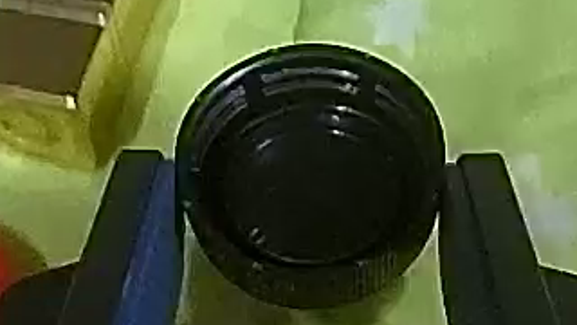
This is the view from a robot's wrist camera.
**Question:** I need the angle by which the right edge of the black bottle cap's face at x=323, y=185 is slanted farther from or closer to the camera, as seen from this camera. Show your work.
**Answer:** Normal (right, down, forward): [-0.12, -0.16, -0.98]
Result: 5° closer

